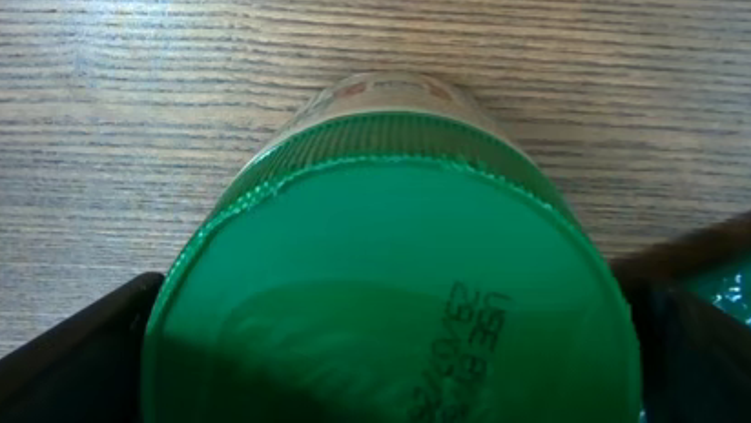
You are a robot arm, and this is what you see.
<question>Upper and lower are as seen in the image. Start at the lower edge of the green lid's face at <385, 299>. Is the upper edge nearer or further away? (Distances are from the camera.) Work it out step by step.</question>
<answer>Normal (right, down, forward): (-0.03, 0.32, -0.95)
Result: Nearer.</answer>
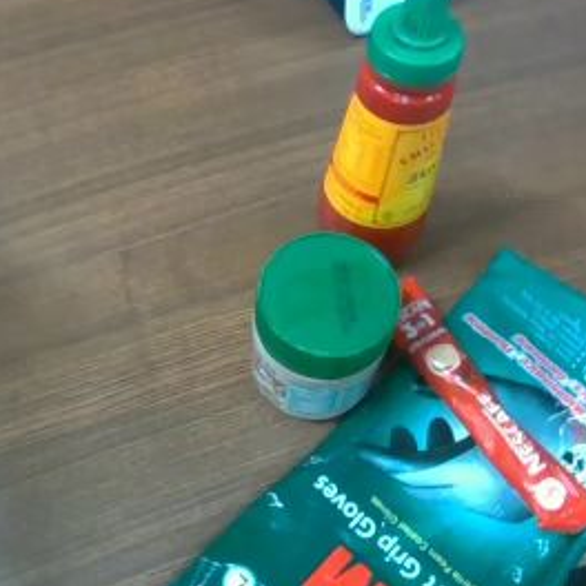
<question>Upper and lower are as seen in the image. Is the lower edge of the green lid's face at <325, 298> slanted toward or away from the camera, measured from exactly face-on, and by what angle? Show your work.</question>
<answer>Normal (right, down, forward): (0.05, -0.48, -0.88)
Result: Toward by 28°.</answer>
